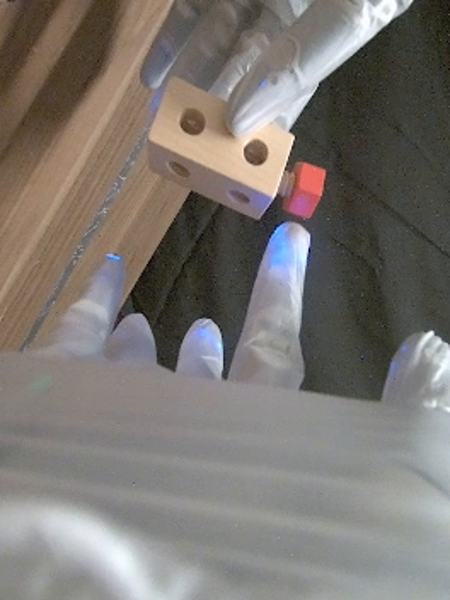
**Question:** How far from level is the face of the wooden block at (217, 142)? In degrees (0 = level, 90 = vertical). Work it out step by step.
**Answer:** Normal (right, down, forward): x=0.11, y=-0.06, z=-0.99
Up: x=0.84, y=0.55, z=-0.03
Result: 85 deg.

